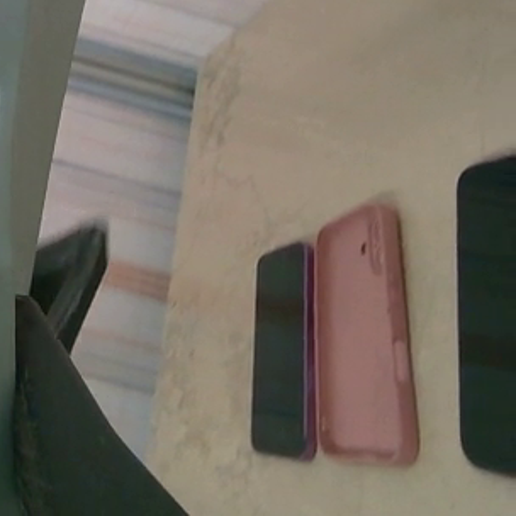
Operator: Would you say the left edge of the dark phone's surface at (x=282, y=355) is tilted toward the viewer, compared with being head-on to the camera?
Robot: no
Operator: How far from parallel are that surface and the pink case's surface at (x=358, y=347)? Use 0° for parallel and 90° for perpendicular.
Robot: 0°
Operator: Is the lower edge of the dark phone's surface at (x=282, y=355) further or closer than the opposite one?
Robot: closer
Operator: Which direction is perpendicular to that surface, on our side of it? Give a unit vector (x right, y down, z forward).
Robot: [-0.87, -0.19, -0.46]
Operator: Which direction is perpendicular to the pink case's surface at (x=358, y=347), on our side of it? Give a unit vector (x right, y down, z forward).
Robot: [-0.87, -0.19, -0.45]
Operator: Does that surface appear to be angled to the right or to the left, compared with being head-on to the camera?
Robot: to the left
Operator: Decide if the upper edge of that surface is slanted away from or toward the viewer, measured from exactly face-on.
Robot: away from the viewer
